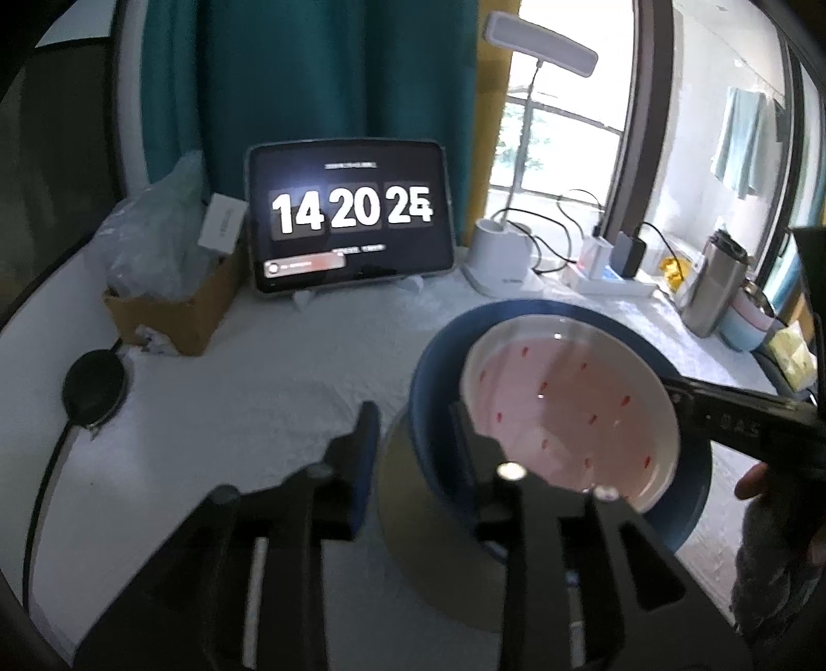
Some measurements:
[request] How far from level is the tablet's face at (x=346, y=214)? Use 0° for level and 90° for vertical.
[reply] 59°.
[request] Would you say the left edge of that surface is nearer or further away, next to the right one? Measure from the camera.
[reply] Nearer.
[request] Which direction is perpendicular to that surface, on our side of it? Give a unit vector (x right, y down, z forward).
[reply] (0.37, 0.16, -0.92)
